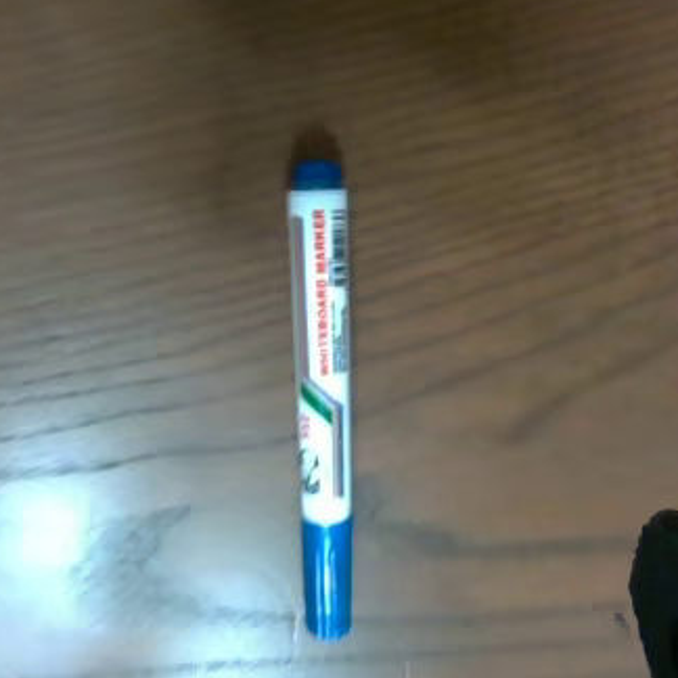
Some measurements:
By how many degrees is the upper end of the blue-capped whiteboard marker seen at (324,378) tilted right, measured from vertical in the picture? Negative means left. -1
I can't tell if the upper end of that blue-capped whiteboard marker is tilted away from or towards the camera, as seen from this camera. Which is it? towards
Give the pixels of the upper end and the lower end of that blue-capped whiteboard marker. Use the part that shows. (317,130) and (330,639)
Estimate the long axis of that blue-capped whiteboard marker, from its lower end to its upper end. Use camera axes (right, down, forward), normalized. [-0.02, -0.97, -0.23]
